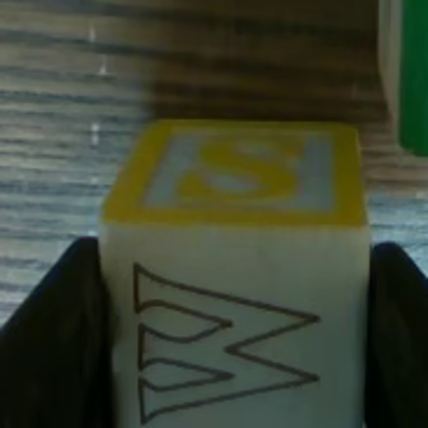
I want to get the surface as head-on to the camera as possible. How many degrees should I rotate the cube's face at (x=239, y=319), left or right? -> turn it right by 4 degrees
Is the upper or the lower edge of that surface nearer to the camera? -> upper
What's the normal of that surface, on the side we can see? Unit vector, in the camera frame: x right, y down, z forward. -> (-0.09, 0.37, -0.93)
